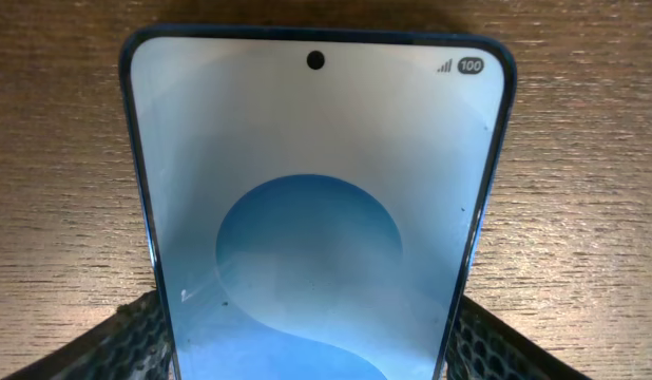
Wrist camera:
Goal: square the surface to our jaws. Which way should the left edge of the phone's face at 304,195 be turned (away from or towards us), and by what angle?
turn it away from us by 1°

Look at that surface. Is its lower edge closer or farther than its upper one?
farther

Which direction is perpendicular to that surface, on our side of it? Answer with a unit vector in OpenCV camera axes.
(0.04, 0.38, -0.92)

